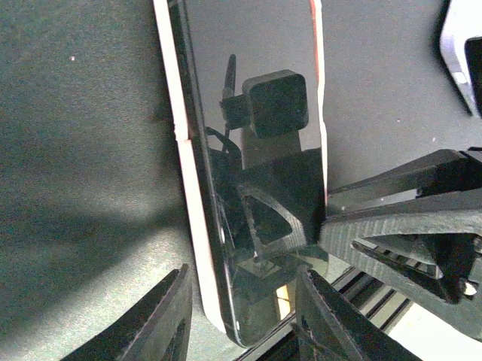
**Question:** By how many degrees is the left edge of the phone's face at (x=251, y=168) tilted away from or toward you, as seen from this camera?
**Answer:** 43 deg toward

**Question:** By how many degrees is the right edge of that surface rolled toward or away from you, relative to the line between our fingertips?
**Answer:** 42 deg away

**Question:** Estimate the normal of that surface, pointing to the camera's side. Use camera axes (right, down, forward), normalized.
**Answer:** [0.65, 0.11, -0.75]

